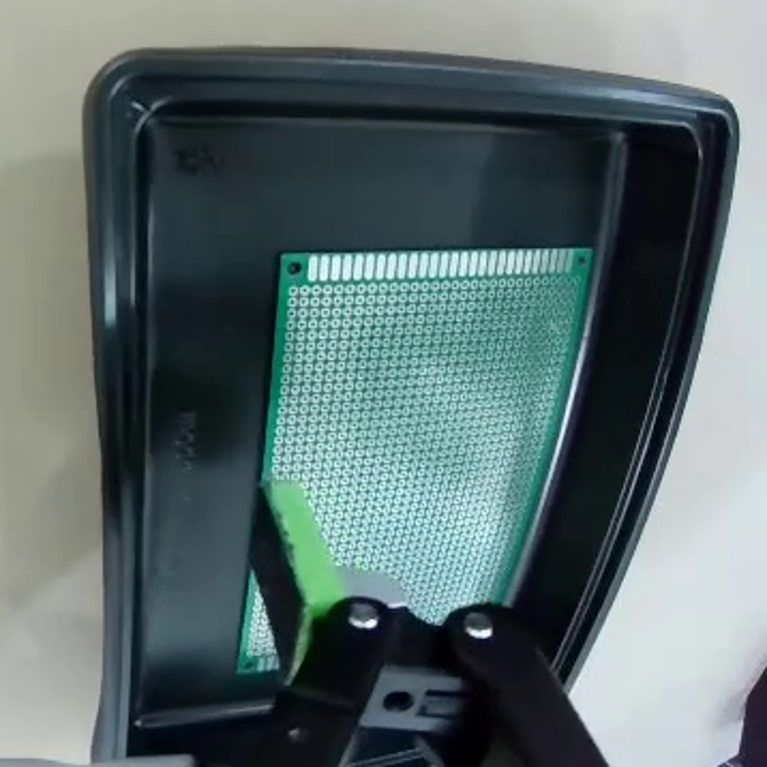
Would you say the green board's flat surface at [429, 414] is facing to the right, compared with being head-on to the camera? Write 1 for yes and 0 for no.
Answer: 1
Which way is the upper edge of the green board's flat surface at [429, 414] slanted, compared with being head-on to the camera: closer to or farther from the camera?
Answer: Closer to the camera.
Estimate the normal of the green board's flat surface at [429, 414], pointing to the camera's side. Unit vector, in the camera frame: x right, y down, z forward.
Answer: (0.39, 0.45, -0.80)
